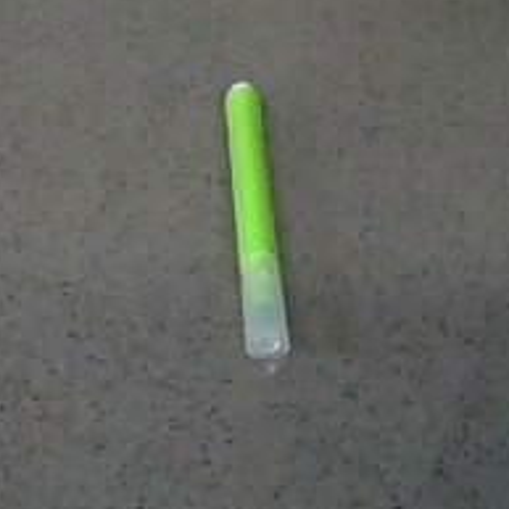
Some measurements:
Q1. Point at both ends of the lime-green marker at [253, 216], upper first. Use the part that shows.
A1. [240, 82] and [268, 358]

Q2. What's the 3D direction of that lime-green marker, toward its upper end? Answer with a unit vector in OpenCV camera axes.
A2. x=-0.08, y=-0.80, z=0.60

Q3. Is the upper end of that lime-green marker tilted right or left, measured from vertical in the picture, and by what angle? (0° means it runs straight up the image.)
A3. left by 6°

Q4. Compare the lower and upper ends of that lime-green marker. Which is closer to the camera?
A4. the lower end

